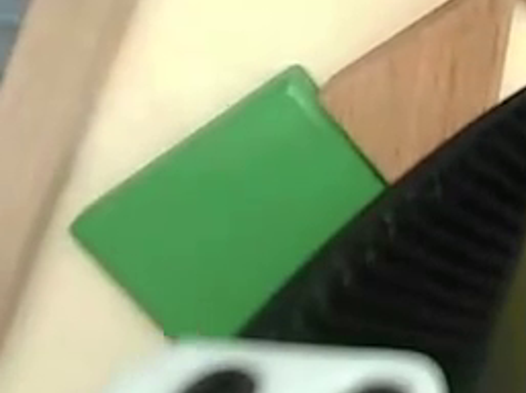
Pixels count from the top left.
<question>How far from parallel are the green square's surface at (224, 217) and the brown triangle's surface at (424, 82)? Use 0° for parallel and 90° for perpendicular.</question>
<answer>16°.</answer>
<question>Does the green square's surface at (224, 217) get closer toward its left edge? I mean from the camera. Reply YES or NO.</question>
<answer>NO</answer>
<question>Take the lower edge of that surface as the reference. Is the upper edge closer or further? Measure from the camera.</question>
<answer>Closer.</answer>
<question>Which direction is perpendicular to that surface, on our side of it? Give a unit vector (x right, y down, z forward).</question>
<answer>x=-0.17, y=0.36, z=-0.92</answer>
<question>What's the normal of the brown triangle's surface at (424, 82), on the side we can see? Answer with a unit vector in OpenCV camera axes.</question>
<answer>x=-0.44, y=0.34, z=-0.83</answer>
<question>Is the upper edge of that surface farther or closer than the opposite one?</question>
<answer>Closer.</answer>
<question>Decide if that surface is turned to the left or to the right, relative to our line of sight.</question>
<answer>Left.</answer>
